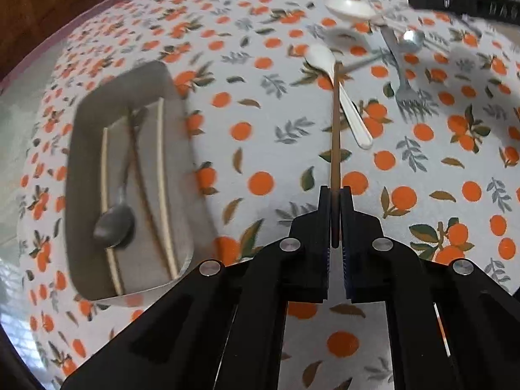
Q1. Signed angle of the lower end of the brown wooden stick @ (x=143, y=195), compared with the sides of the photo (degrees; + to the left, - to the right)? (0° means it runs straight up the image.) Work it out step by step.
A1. Ends: lower (x=171, y=278); upper (x=129, y=108)
Result: -14

